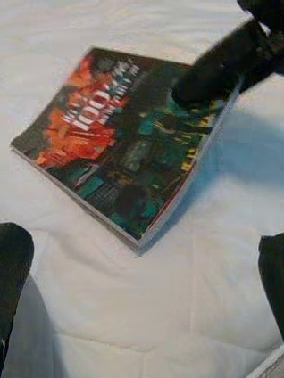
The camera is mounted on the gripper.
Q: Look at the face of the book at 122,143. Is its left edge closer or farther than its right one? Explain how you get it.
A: Normal (right, down, forward): (-0.51, -0.36, -0.78)
Result: Farther.
